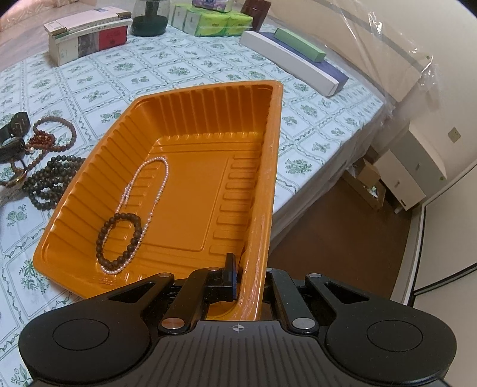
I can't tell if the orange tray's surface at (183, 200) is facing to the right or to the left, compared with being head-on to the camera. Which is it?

left

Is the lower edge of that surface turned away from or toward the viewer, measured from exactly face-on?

toward

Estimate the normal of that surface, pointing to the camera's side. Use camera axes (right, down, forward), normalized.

[-0.14, -0.59, -0.80]

